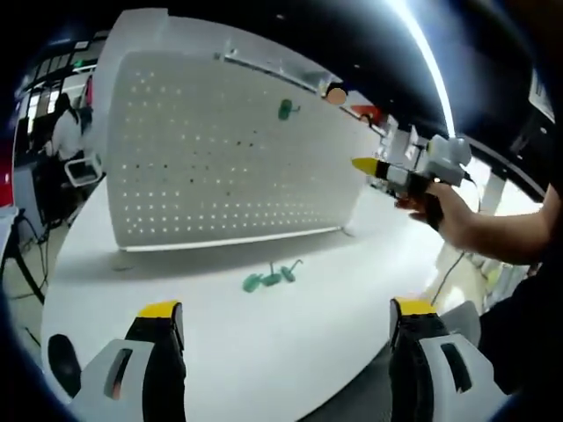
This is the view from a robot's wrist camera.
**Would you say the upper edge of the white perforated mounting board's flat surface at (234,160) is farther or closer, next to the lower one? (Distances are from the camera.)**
Closer.

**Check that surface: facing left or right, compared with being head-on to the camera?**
Right.

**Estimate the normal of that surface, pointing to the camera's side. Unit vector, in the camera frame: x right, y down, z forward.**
(0.52, 0.48, -0.70)

